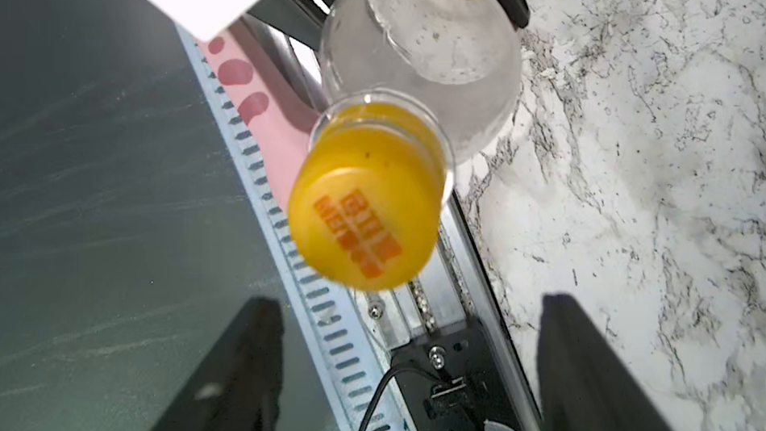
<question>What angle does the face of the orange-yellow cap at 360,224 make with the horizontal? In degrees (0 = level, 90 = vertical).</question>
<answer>10 deg</answer>
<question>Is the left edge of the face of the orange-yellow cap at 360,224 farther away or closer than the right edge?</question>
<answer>farther away</answer>
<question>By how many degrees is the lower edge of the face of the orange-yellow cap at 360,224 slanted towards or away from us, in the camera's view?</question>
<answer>37 deg away</answer>
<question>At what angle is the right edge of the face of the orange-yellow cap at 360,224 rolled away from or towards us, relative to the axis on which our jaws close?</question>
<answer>2 deg towards</answer>
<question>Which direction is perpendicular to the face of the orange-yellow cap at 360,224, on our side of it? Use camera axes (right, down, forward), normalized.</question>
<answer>(-0.10, 0.59, -0.80)</answer>
